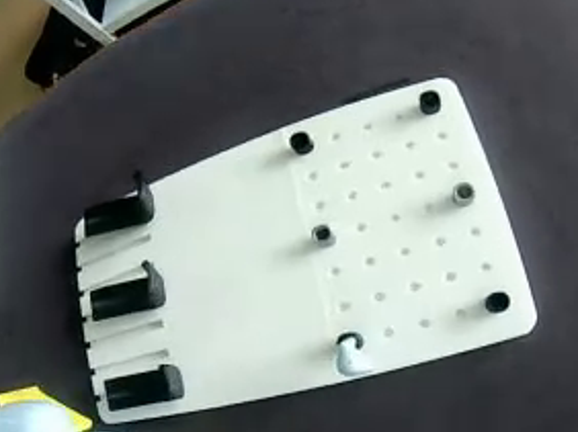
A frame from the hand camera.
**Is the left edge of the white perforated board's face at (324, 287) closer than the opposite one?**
nope

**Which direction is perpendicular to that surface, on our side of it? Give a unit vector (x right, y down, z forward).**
[-0.35, -0.26, -0.90]

